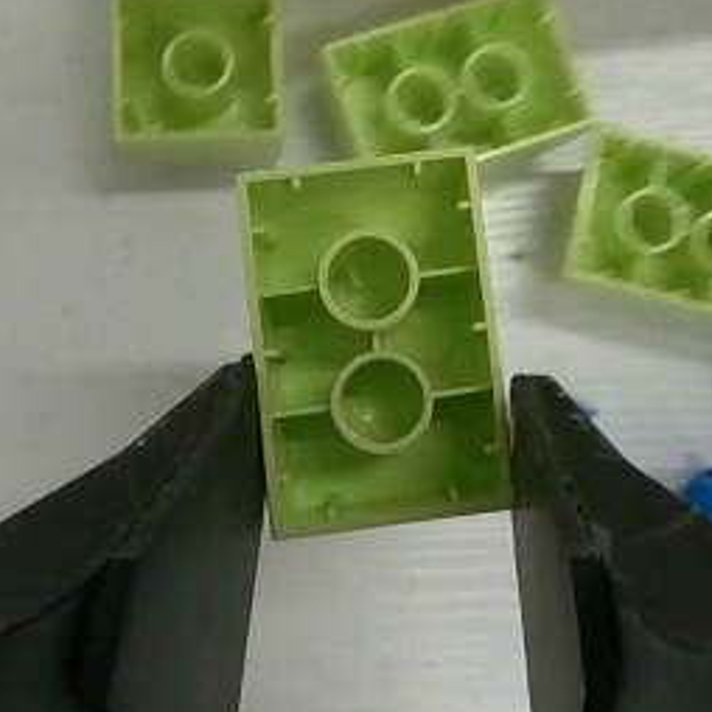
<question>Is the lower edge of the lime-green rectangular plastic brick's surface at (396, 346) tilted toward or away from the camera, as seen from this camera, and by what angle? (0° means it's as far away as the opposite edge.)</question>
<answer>5° toward.</answer>
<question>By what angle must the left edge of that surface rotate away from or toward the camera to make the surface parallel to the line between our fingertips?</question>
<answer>Turn it 3° away from the camera.</answer>
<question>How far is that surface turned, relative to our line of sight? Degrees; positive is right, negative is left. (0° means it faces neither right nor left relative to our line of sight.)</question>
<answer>0</answer>
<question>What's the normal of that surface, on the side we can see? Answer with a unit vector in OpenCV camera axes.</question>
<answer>[-0.03, -0.08, -1.00]</answer>
